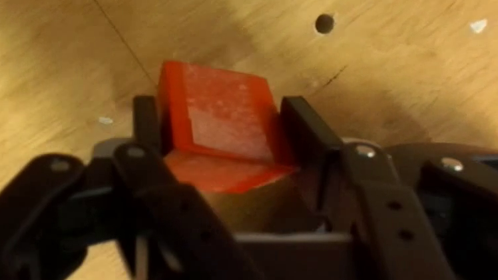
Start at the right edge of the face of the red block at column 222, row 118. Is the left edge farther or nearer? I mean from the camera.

nearer

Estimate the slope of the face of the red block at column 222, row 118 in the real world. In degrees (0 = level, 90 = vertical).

62°

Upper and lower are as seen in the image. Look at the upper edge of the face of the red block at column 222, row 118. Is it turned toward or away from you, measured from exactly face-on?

away

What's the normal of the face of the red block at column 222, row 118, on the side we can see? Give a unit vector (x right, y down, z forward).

x=0.34, y=-0.66, z=-0.67

